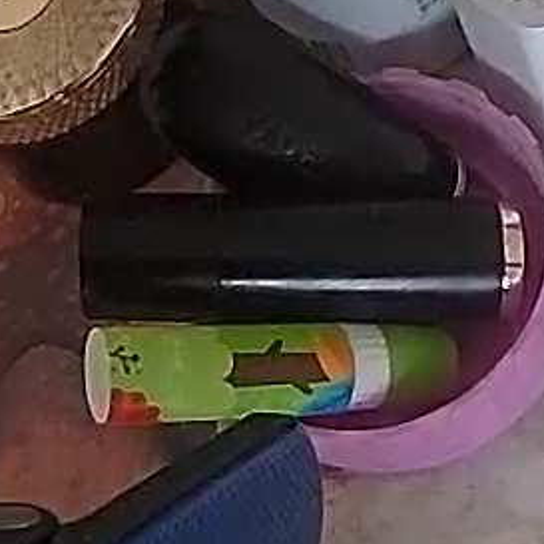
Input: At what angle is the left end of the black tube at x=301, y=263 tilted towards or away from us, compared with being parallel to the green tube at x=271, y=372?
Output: away from us by 19°
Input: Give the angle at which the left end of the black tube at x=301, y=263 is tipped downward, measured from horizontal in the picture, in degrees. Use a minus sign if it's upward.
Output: 0
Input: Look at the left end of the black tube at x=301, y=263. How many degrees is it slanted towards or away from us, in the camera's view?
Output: towards us by 4°
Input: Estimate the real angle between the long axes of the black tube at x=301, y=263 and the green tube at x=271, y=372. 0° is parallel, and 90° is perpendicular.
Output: 19°
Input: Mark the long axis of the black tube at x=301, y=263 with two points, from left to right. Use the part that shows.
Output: x=81, y=261 and x=523, y=262
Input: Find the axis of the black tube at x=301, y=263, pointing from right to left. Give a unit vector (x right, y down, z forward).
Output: (-1.00, 0.01, -0.05)
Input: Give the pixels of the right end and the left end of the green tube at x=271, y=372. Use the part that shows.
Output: x=457, y=362 and x=85, y=378
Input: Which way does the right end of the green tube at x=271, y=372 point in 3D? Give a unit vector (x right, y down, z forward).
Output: (0.93, -0.02, 0.37)
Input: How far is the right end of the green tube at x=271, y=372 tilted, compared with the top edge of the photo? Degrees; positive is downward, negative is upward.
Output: -2
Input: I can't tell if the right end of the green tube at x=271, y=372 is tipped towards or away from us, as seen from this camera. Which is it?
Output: away from us
